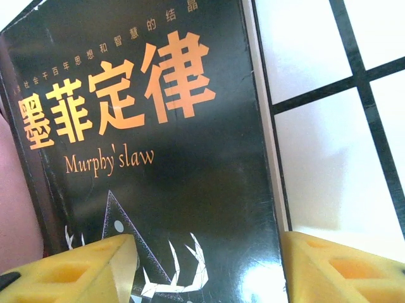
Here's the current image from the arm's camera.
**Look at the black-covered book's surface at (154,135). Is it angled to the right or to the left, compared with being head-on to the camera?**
Left

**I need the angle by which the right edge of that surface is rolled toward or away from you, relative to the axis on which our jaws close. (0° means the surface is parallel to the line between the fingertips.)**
Toward by 25°

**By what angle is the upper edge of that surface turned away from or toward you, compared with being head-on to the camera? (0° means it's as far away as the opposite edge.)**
Toward by 5°

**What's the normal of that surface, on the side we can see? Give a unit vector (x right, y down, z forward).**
x=-0.43, y=0.12, z=-0.90

